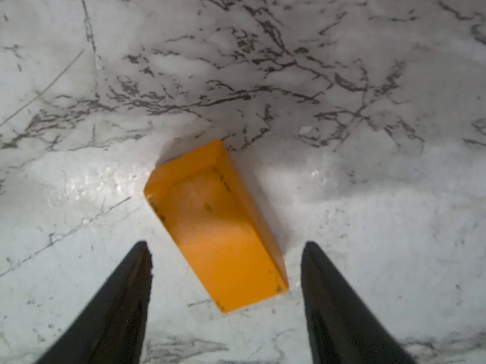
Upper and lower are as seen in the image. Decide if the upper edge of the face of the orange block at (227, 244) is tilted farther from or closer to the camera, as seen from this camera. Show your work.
Normal (right, down, forward): x=0.02, y=0.57, z=-0.82
Result: Closer

